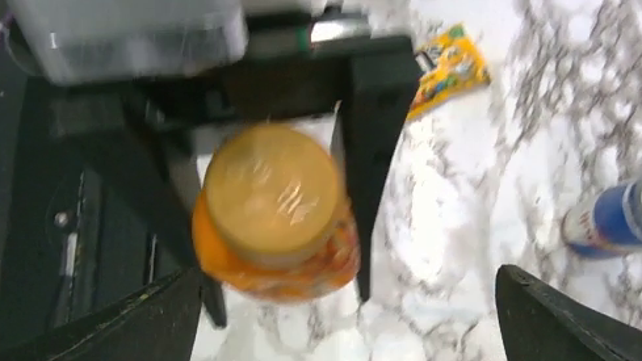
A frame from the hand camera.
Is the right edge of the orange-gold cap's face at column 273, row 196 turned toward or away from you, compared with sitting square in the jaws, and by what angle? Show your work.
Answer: Normal (right, down, forward): (0.02, -0.26, -0.96)
Line between the fingertips: (1.00, -0.01, -0.09)
Result: 6° away
